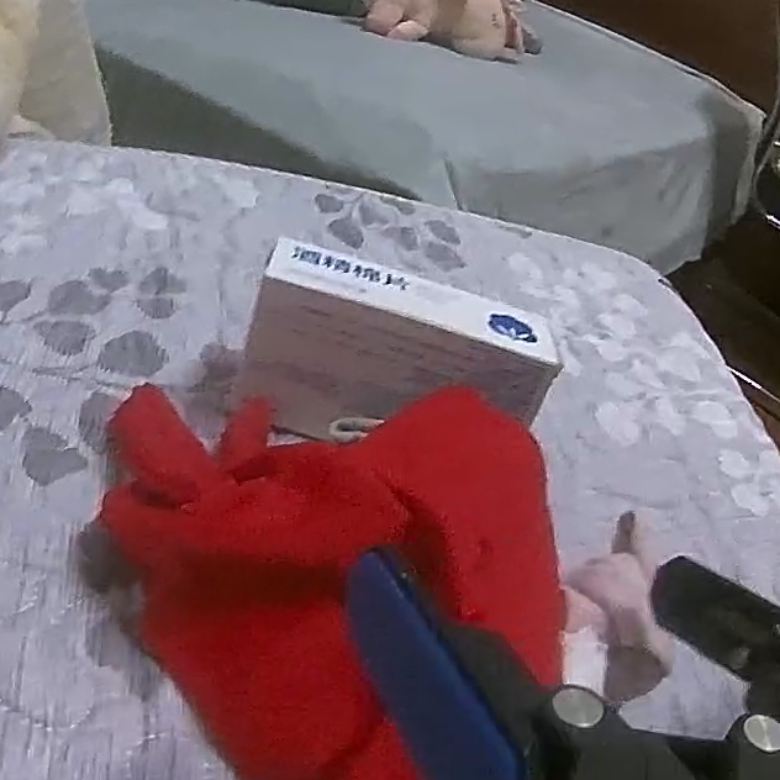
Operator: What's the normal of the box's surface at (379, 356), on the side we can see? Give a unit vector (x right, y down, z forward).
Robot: [-0.03, 0.49, -0.87]
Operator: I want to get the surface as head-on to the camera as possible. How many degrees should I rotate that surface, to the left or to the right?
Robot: Turn it right by 2 degrees
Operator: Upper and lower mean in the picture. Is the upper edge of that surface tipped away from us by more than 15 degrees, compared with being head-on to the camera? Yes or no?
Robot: No
